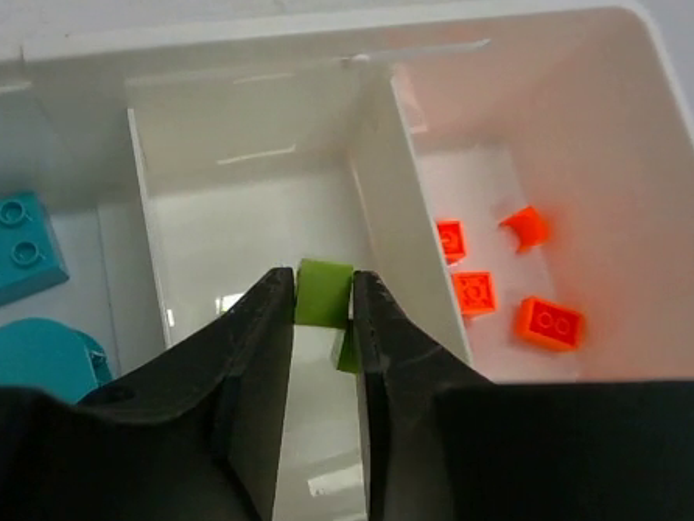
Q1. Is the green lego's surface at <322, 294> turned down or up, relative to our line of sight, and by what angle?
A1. Up by 8°.

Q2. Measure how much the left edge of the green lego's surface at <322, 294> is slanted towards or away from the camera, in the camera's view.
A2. Towards the camera by 4°.

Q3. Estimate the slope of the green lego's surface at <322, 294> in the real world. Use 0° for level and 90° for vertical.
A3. 6°.

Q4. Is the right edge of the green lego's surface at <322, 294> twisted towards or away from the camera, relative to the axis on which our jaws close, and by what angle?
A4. Away from the camera by 7°.

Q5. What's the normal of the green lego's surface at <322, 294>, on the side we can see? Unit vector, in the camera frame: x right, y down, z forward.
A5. [0.11, -0.19, -0.98]

